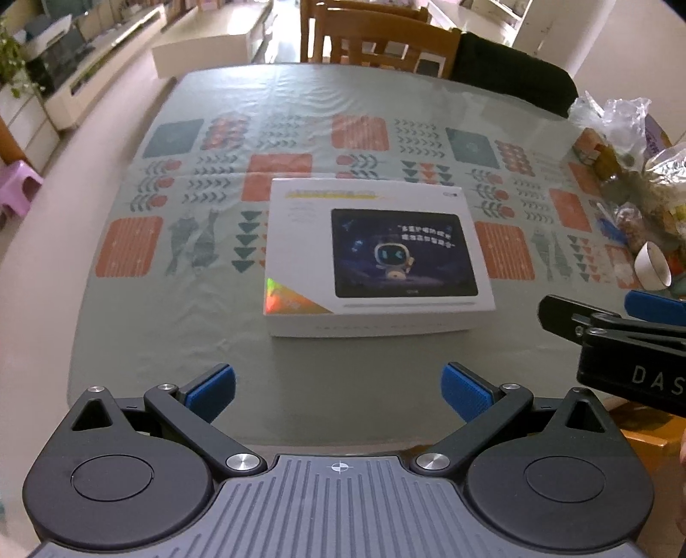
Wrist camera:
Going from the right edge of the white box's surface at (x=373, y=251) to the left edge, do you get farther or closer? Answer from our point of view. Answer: Closer.
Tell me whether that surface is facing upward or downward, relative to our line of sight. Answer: Up.
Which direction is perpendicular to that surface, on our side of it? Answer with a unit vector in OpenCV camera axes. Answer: [0.11, -0.43, -0.90]
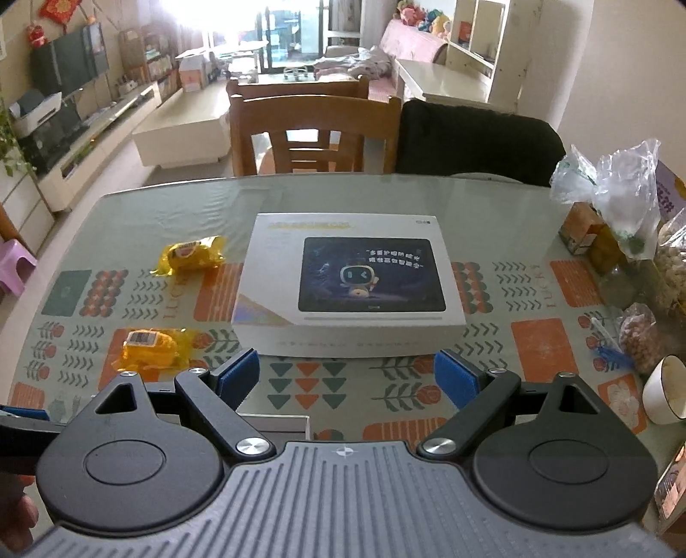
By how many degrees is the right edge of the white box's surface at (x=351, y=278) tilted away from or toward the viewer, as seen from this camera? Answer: 3° away.
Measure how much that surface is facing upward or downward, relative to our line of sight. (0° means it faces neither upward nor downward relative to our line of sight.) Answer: 38° up.
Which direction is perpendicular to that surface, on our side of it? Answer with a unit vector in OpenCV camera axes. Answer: [0.02, -0.62, -0.79]
